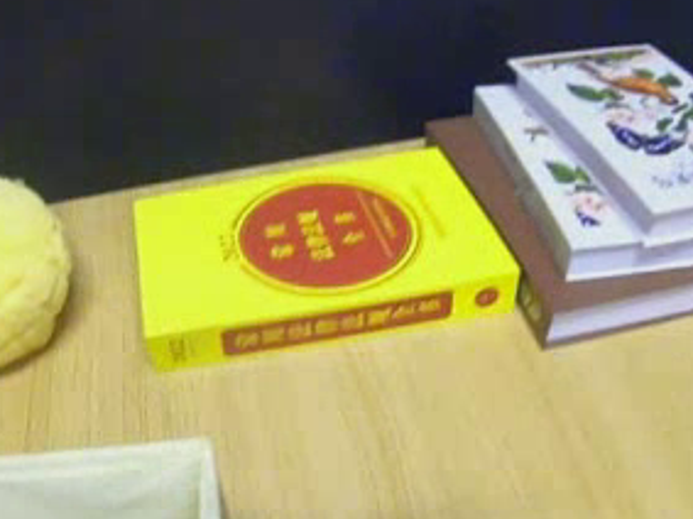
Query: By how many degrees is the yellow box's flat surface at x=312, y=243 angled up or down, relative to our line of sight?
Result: Up by 50 degrees
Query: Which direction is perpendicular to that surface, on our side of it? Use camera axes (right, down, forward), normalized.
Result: [-0.05, -0.75, -0.66]
